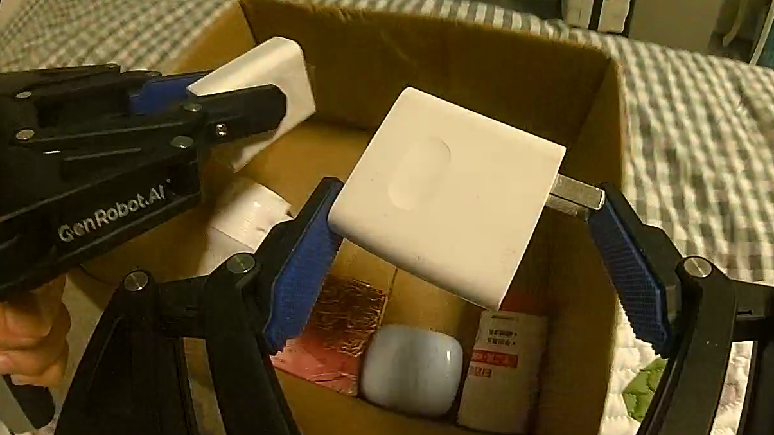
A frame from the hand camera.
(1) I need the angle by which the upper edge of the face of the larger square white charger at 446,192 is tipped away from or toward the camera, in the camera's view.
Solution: 16° away
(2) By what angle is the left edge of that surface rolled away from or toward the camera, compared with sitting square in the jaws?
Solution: 1° away
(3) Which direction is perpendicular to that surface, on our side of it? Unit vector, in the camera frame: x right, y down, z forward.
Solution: x=-0.21, y=-0.22, z=-0.95
